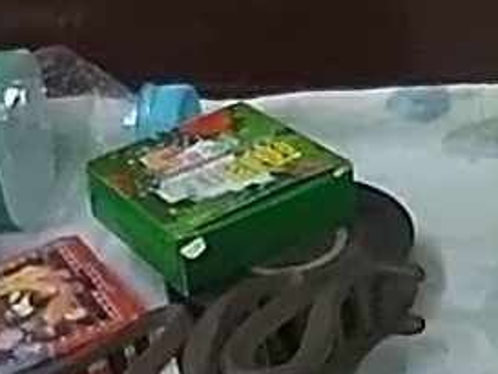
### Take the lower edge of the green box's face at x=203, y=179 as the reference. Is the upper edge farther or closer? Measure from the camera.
Farther.

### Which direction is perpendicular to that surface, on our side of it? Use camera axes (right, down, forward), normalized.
[-0.13, -0.86, -0.49]

